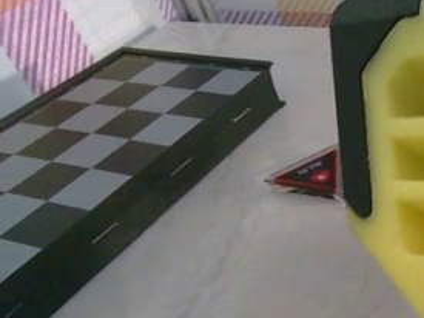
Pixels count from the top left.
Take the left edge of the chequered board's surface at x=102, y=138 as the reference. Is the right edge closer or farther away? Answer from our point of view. closer
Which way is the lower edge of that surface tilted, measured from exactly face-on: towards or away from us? towards us
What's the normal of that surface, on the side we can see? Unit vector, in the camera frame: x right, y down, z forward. [-0.32, -0.82, -0.48]
